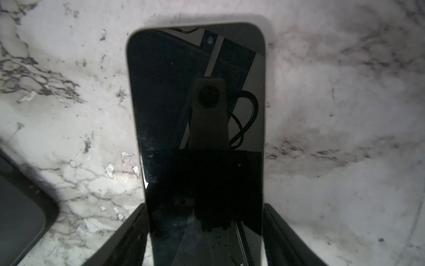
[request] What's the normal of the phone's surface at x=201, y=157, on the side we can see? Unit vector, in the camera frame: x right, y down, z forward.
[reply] x=0.00, y=0.14, z=-0.99
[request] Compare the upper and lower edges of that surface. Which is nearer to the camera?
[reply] Upper
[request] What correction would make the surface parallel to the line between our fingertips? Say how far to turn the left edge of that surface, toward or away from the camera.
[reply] Turn it toward the camera by 3 deg
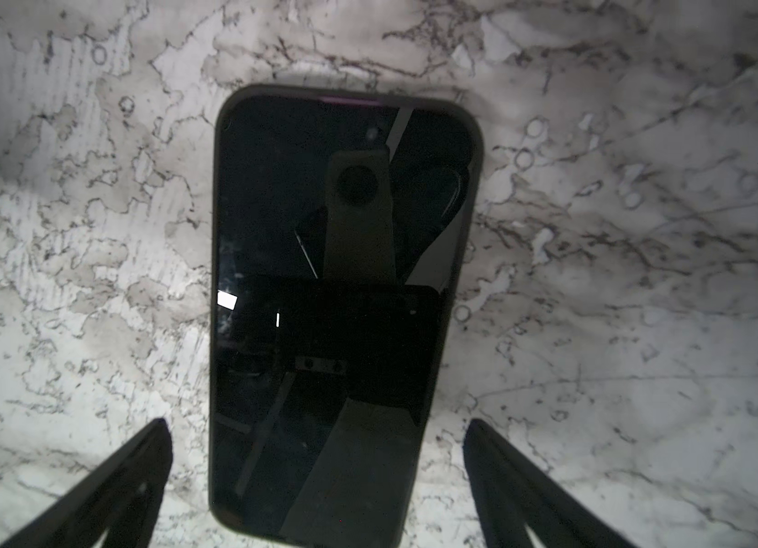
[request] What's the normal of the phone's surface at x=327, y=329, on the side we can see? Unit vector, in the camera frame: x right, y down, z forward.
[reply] x=0.07, y=0.24, z=-0.97
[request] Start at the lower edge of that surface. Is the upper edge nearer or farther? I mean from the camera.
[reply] Nearer
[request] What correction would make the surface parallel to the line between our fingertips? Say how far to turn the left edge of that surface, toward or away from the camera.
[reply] Turn it toward the camera by 7 deg
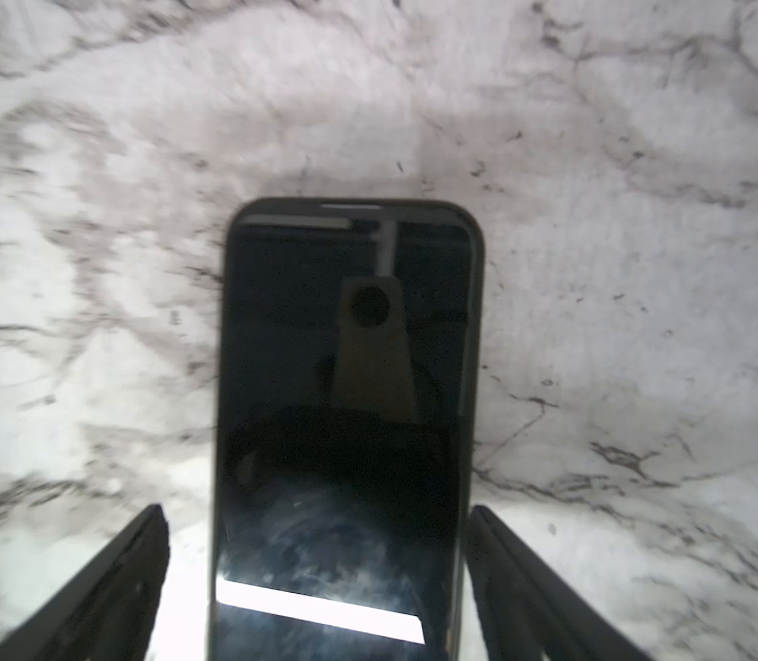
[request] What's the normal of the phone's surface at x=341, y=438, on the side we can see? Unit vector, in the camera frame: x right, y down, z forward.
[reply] x=0.01, y=0.07, z=-1.00
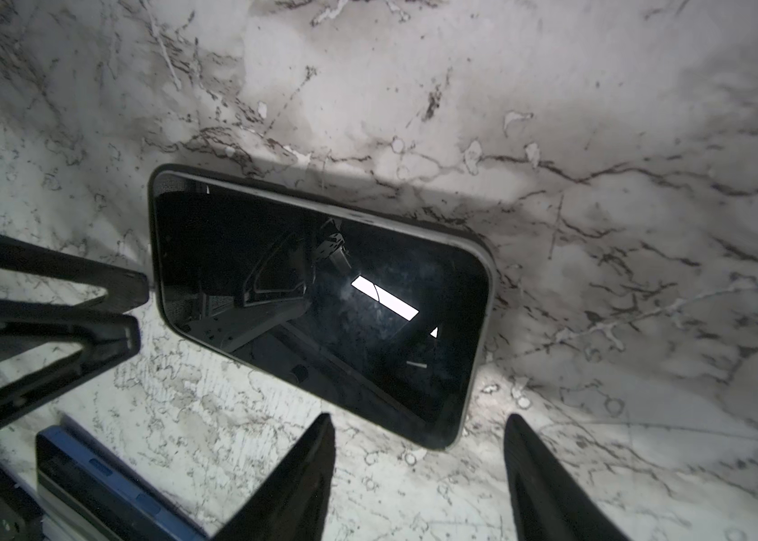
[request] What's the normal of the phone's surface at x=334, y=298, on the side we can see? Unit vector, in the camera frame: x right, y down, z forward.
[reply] x=-0.41, y=0.26, z=-0.87
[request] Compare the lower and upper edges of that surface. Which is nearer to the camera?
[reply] Upper
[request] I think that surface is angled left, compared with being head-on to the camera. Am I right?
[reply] Yes
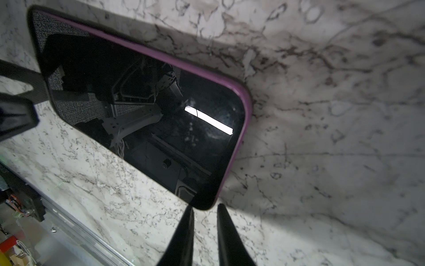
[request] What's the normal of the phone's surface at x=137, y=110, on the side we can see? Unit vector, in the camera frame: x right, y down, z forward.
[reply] x=-0.31, y=0.38, z=-0.87
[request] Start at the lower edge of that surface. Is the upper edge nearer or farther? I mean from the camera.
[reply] Nearer
